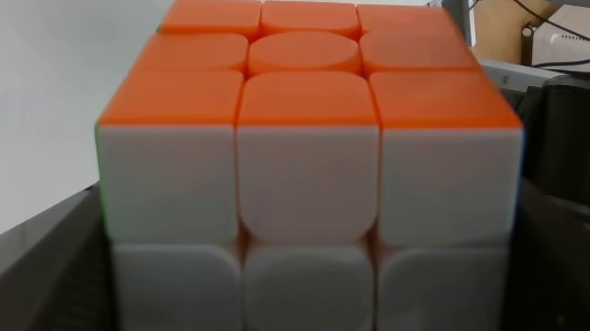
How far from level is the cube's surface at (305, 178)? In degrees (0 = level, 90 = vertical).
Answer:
51°
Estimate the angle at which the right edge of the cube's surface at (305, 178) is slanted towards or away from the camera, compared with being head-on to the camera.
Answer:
away from the camera by 3°
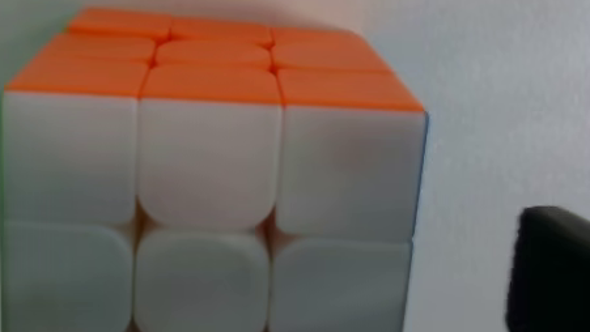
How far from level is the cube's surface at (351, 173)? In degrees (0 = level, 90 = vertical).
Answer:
5°
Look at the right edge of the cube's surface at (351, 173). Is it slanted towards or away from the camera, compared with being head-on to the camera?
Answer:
away from the camera
